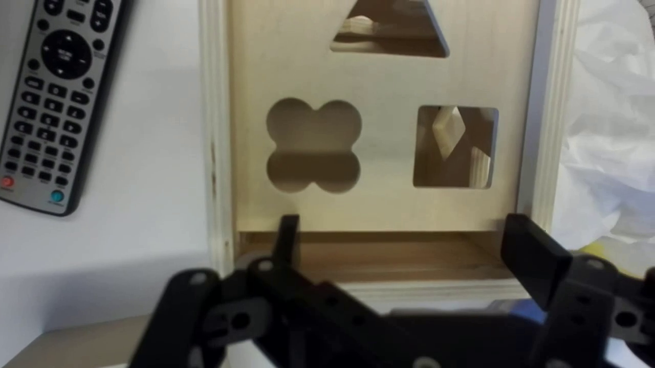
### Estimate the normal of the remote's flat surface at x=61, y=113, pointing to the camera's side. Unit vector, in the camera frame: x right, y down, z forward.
x=0.09, y=0.17, z=-0.98

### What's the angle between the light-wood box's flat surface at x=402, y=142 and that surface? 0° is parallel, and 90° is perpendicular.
1 degree

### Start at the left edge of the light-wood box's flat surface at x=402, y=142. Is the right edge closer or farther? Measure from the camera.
Farther

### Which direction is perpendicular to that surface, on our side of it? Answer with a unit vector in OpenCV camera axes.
x=0.10, y=0.18, z=-0.98

